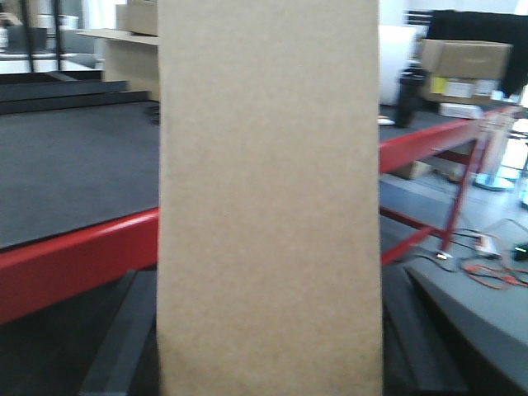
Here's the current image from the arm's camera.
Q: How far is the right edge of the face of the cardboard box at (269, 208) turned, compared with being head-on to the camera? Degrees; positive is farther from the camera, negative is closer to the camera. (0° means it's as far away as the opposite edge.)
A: 2
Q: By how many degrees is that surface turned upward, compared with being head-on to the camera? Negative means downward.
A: -3
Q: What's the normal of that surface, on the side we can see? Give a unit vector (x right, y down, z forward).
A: [0.02, 0.02, -1.00]
